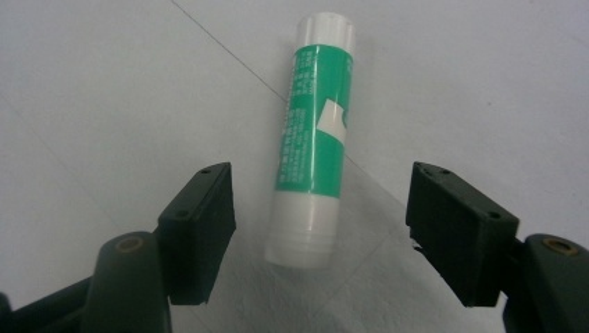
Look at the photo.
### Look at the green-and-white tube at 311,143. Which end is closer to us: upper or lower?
Lower.

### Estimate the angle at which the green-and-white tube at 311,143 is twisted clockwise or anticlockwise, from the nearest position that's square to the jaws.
Clockwise by 8 degrees.

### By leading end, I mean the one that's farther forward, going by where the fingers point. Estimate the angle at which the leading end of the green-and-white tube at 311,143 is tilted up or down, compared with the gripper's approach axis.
Up by 63 degrees.

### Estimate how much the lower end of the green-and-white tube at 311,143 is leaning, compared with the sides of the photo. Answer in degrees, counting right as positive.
-7

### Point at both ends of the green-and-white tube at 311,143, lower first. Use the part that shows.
296,267 and 327,12

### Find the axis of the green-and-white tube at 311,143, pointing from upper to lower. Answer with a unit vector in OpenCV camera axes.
x=-0.12, y=0.98, z=-0.15

